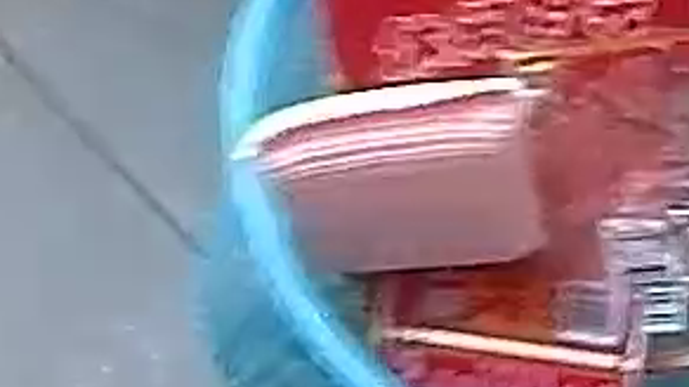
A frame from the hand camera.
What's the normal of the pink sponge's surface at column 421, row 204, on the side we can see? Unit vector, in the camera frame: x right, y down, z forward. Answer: x=0.19, y=0.82, z=-0.53
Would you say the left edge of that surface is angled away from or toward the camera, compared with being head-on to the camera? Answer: toward
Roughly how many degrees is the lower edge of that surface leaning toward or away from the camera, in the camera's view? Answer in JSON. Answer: {"direction": "away", "degrees": 58}
